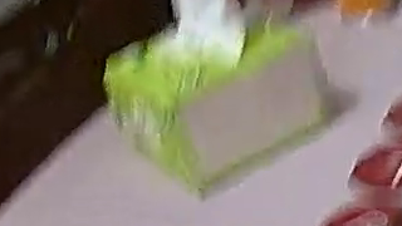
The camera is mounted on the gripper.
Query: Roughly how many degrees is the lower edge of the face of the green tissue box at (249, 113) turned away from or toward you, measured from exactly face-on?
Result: 14 degrees away from me
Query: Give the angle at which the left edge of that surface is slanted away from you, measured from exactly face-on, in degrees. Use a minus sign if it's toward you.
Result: -26
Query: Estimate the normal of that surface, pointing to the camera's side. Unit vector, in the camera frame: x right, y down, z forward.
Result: (0.37, 0.22, -0.90)
